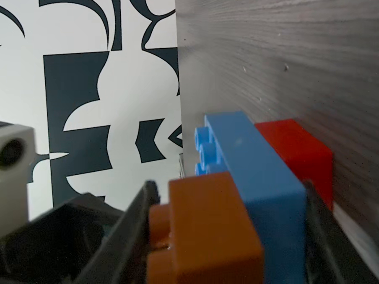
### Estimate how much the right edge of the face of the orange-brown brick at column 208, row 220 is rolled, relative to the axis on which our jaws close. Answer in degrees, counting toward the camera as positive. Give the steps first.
Normal (right, down, forward): (-0.04, -0.87, -0.49)
Line between the fingertips: (0.99, 0.03, -0.15)
Result: 0

